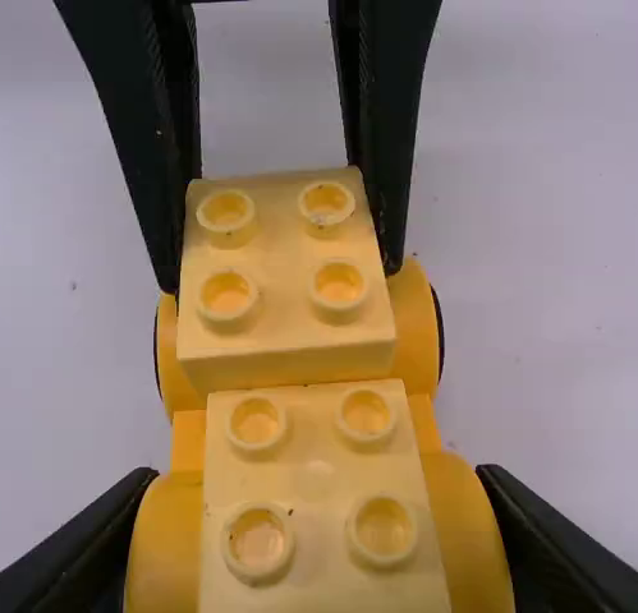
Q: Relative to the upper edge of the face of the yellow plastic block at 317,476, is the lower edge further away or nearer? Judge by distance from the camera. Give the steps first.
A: Normal (right, down, forward): (0.04, -0.61, -0.79)
Result: Nearer.
